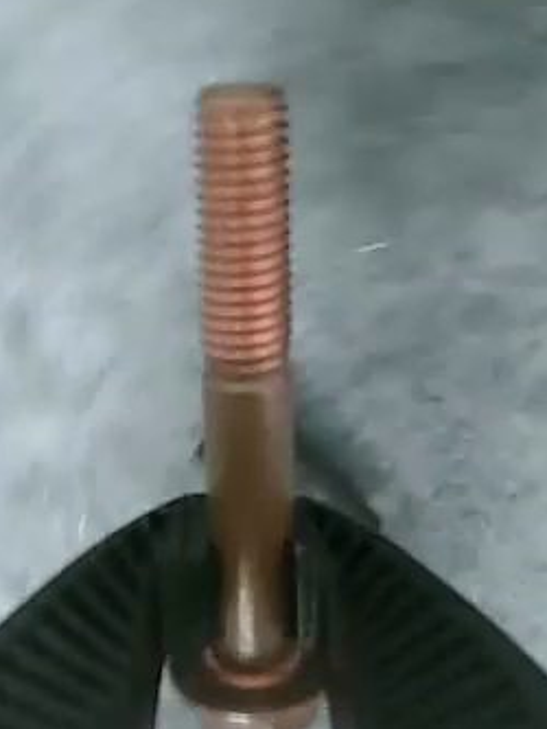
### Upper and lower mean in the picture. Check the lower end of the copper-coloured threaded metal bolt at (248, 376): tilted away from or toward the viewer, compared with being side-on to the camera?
Away from the viewer

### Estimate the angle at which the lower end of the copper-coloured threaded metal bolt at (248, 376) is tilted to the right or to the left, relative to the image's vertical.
To the right by 1 deg

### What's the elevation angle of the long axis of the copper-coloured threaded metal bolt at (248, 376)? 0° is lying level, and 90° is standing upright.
11 deg

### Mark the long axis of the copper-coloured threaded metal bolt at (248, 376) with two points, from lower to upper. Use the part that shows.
(252, 670) and (244, 86)

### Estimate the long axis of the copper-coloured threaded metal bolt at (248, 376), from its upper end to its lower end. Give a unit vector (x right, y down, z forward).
(0.01, 0.98, 0.21)

